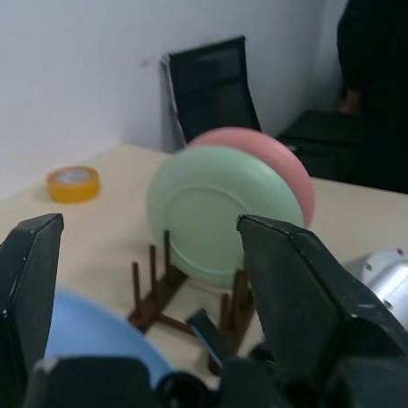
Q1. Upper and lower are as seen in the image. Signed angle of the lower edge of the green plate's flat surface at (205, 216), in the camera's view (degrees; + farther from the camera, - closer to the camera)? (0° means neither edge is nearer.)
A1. 27

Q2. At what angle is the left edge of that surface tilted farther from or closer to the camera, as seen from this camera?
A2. 20 degrees farther

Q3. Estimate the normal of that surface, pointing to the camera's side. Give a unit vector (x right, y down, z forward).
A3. (-0.31, 0.41, -0.86)

